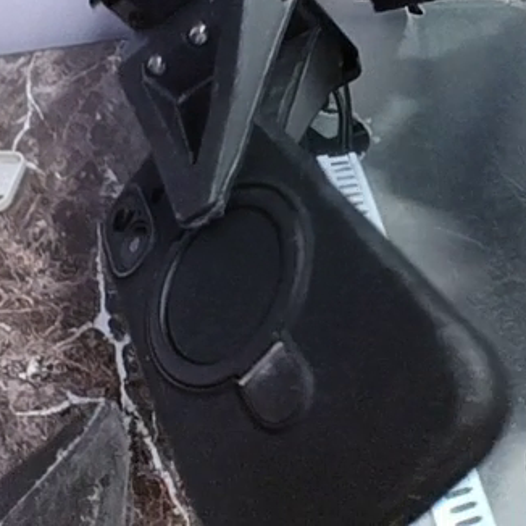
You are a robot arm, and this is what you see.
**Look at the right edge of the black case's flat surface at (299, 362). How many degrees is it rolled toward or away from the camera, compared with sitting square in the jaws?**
toward by 37°

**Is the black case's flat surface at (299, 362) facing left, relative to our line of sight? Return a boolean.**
true

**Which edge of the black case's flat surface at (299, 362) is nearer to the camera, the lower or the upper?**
lower

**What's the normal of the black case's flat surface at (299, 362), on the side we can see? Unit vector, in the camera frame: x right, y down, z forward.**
(-0.68, -0.35, -0.64)

